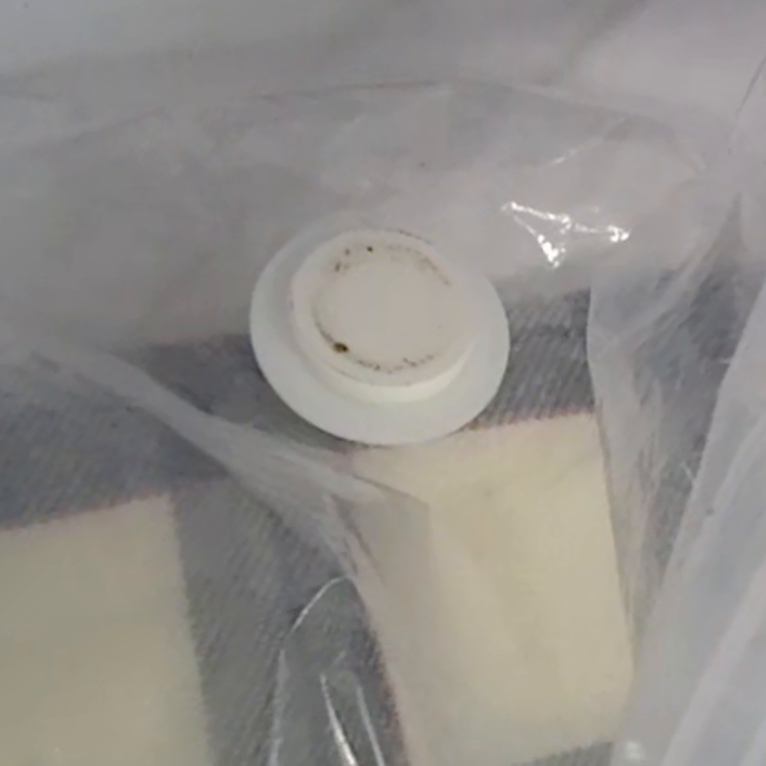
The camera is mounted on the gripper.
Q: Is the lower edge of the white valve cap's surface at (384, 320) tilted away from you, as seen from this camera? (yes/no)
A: no
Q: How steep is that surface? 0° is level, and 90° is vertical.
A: 3 degrees
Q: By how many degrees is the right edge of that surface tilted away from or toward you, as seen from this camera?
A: away from me by 6 degrees
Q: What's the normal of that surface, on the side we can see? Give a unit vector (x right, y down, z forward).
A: [0.09, -0.49, -0.87]
